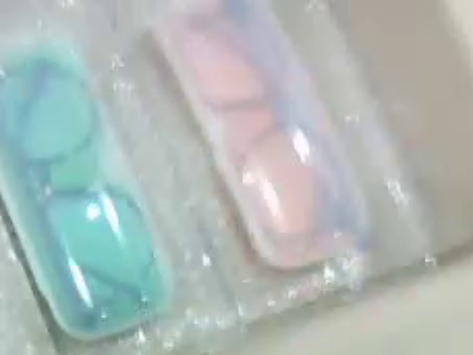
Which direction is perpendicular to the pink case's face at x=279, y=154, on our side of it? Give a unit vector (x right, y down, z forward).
x=0.10, y=-0.23, z=-0.97

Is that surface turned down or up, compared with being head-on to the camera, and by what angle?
15° up

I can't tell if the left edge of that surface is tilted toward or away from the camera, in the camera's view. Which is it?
Toward

